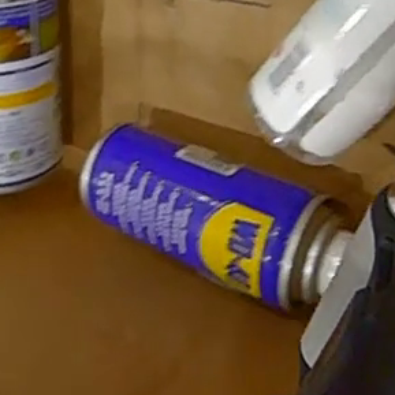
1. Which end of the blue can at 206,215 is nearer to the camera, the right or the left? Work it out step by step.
Ends: right 334,276; left 87,157
Axis, left to right (right, down, forward): x=0.81, y=0.36, z=-0.47
Result: The right end.
